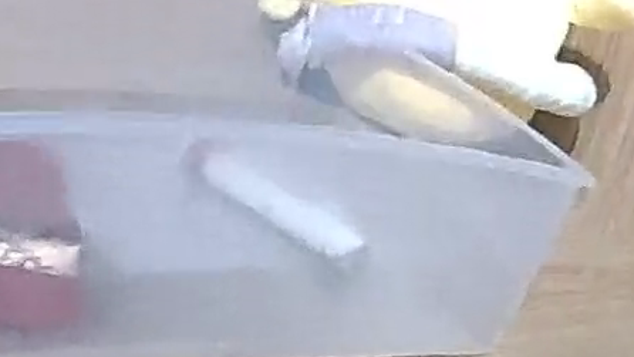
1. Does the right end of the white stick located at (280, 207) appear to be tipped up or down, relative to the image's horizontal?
down
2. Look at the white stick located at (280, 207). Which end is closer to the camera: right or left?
left
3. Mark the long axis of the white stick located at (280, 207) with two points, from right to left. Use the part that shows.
(360, 257) and (198, 159)
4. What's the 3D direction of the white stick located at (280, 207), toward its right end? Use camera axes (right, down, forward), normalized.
[0.57, 0.38, 0.73]
